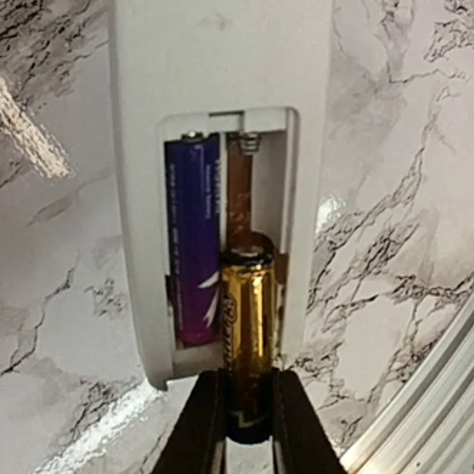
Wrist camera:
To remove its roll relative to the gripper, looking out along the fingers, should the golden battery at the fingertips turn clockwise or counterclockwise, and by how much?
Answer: turn it counterclockwise by 1 degree
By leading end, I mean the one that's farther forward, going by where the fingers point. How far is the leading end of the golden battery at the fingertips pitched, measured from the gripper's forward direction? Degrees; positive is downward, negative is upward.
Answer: -74
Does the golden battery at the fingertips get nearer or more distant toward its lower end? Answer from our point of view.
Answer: more distant
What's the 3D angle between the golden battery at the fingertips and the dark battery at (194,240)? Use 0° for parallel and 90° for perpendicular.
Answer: 11 degrees
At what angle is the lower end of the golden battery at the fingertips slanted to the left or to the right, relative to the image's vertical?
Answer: 0 degrees
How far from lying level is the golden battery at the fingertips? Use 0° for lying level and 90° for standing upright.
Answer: 15 degrees
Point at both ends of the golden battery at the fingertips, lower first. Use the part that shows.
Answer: (248,441) and (249,234)
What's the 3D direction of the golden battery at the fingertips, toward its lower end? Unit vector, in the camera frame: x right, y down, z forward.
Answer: (0.00, 0.94, 0.34)
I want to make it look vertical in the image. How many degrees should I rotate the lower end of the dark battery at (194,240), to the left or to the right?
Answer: turn it to the left by 1 degree
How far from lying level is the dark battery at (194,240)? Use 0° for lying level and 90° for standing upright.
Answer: 25 degrees
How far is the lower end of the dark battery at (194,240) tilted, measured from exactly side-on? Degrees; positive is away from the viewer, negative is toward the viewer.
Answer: 32
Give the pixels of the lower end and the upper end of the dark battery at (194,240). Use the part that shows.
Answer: (196,345) and (193,135)
